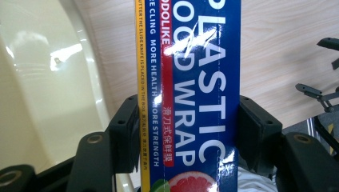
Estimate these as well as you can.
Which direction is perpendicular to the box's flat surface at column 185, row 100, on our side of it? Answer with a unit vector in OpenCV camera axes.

x=0.09, y=0.06, z=-0.99

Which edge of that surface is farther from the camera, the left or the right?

The right edge.

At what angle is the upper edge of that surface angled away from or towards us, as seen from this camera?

5 deg towards us.

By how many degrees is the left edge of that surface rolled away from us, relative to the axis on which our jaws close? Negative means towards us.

-5

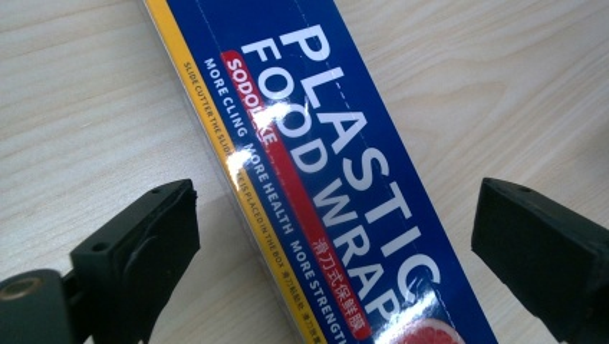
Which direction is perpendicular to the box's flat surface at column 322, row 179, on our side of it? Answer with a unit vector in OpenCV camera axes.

x=0.23, y=-0.13, z=-0.97

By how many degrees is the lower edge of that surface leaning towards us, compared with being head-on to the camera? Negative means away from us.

6

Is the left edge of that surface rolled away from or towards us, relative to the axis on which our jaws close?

Towards us.

